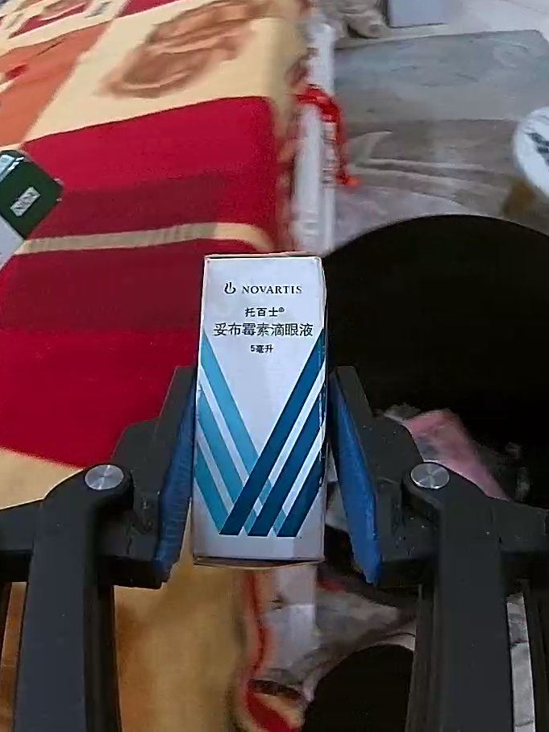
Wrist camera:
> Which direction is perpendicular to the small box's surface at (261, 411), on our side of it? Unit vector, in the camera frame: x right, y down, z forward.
[-0.05, -0.24, -0.97]
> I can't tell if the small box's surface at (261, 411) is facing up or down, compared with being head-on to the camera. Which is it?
Up
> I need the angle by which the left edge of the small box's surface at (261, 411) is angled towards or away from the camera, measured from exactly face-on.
Away from the camera by 4°
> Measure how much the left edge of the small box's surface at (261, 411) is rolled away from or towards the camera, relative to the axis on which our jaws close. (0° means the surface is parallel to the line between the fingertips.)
Away from the camera by 5°
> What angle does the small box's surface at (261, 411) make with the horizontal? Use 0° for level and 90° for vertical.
16°
